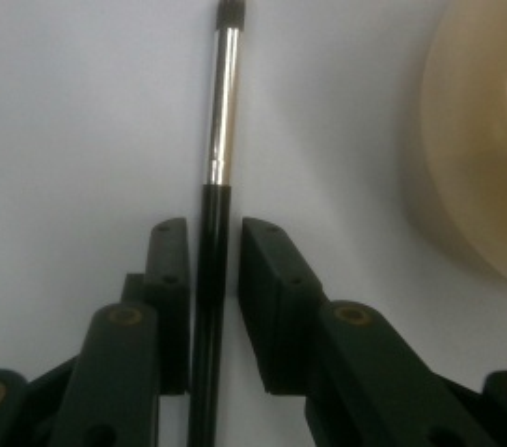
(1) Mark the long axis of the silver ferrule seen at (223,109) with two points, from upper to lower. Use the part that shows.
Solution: (229,27) and (218,184)
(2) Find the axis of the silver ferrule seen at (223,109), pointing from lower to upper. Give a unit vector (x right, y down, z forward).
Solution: [0.07, -1.00, 0.01]
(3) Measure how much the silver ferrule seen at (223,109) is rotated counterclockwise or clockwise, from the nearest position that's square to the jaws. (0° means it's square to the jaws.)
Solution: 4° clockwise
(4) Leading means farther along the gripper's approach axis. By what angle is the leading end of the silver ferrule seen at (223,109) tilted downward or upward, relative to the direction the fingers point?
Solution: 72° upward
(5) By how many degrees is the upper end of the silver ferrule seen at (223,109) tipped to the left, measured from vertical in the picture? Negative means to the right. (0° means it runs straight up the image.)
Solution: -4
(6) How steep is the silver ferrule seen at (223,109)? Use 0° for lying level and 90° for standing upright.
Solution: 1°
